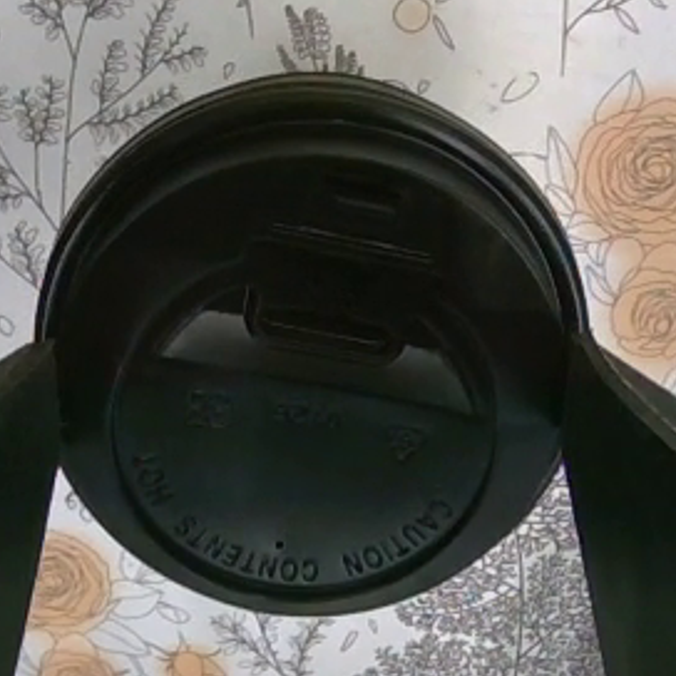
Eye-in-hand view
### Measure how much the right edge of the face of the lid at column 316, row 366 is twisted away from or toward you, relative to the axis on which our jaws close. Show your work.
Normal (right, down, forward): [0.02, 0.41, -0.91]
Line between the fingertips: [1.00, 0.00, 0.01]
Result: away by 1°

